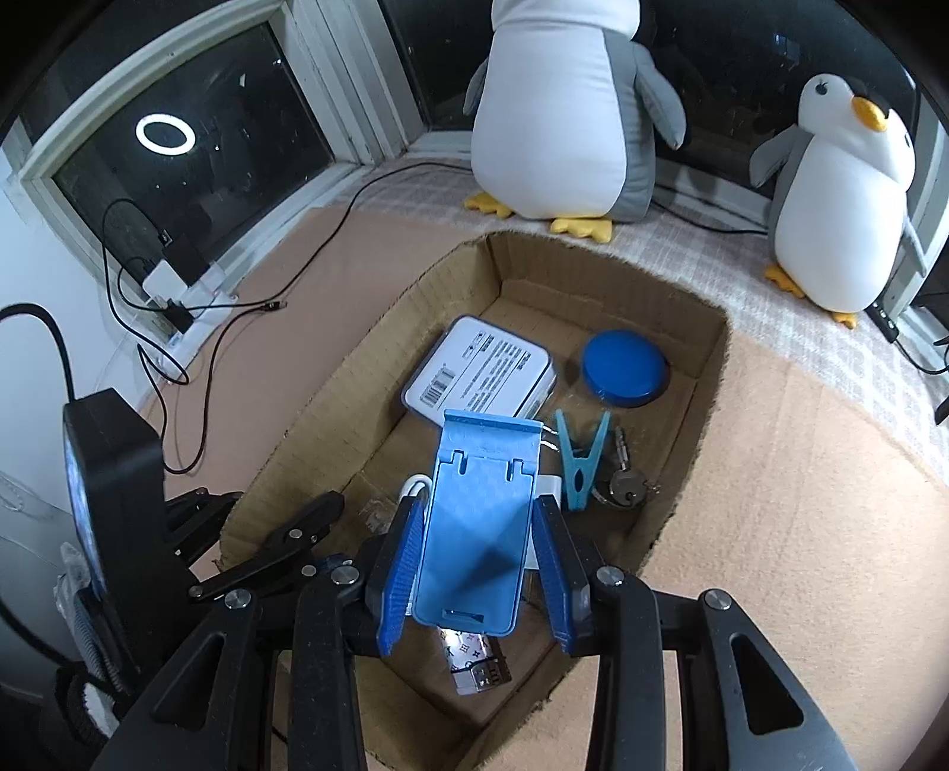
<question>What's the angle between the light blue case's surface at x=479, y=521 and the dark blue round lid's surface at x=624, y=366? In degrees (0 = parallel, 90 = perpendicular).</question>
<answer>14°.</answer>
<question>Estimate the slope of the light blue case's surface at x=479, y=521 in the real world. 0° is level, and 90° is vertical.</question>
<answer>14°.</answer>
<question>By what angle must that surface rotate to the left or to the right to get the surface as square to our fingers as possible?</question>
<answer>Turn it 4° to the right.</answer>
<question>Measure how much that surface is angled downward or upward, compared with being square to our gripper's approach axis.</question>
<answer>32° upward.</answer>
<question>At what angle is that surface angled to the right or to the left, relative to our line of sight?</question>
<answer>3° to the left.</answer>
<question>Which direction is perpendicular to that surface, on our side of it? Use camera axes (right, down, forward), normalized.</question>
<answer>[-0.07, -0.36, -0.93]</answer>
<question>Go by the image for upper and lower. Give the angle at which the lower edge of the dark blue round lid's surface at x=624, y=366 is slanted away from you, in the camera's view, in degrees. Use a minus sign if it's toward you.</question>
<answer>-35</answer>
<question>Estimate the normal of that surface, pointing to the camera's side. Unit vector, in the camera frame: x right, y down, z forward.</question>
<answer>[-0.21, -0.52, -0.83]</answer>
